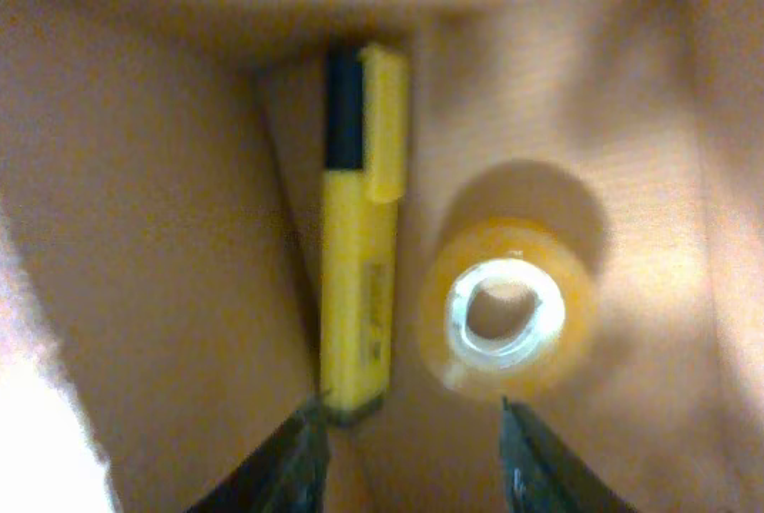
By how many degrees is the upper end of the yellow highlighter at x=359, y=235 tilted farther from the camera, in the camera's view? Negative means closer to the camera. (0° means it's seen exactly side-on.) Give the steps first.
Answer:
Ends: upper x=370, y=44; lower x=349, y=422
Axis, lower to upper (right, down, forward): x=0.06, y=-0.98, z=-0.20
Result: -10
